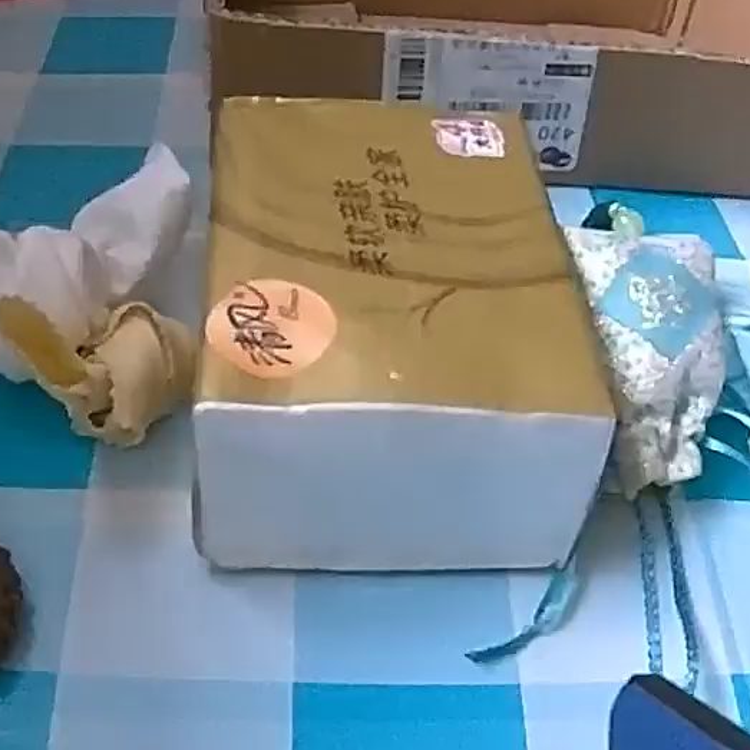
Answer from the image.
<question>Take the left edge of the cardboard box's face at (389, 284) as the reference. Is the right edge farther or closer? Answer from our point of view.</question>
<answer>farther</answer>
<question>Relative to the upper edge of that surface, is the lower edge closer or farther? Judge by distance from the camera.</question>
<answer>closer</answer>
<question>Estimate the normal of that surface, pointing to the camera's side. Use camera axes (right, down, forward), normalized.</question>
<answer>x=0.10, y=-0.69, z=-0.71</answer>
